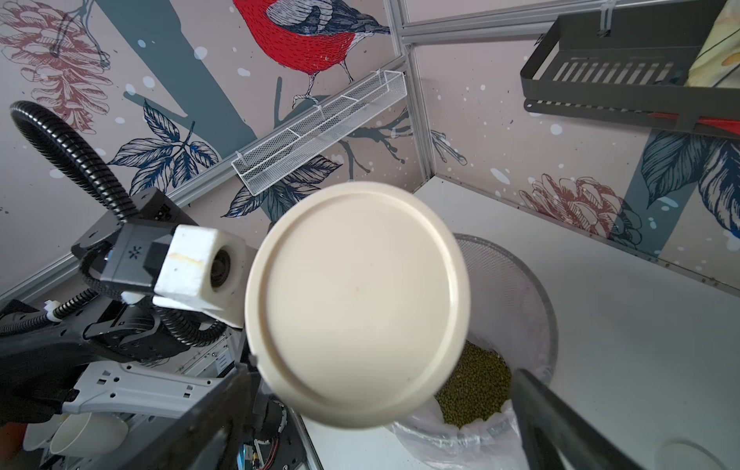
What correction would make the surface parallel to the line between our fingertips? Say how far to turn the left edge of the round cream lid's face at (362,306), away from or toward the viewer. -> turn it toward the viewer by 3°
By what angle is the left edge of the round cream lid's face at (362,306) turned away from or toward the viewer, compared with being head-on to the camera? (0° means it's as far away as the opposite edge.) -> away by 6°
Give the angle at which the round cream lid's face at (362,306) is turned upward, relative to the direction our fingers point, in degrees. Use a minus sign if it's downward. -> 39
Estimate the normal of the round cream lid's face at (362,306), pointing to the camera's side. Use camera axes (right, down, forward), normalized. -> x=-0.08, y=-0.21, z=-0.97
